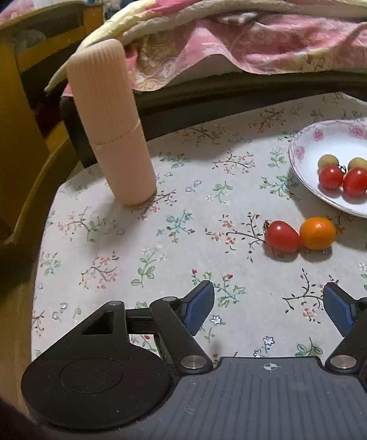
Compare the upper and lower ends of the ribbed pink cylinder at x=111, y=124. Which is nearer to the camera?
upper

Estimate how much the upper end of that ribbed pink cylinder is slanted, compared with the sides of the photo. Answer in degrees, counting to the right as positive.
-17

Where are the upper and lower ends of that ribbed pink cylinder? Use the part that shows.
x=92, y=45 and x=139, y=203

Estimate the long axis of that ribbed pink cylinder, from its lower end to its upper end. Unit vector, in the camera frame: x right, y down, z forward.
x=-0.19, y=-0.64, z=-0.74

